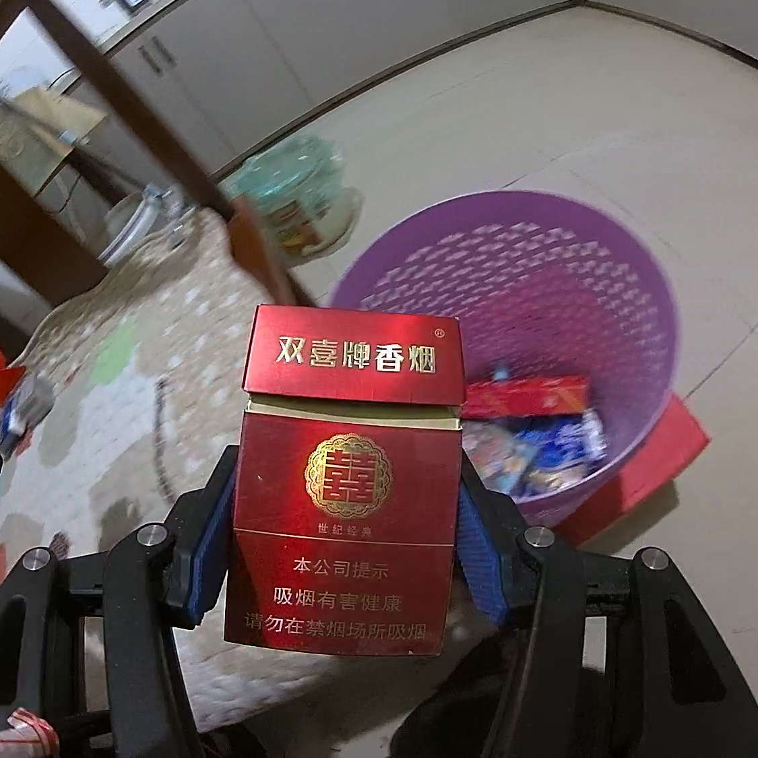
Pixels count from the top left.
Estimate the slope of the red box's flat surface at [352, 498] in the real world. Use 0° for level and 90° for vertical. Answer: 32 degrees
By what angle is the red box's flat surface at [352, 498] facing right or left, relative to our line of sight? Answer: right by 2 degrees
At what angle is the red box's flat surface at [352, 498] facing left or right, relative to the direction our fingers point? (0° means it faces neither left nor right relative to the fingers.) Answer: right by 1 degree
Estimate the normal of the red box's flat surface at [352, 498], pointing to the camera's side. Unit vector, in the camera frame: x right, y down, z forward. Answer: (0.10, -0.18, -0.98)
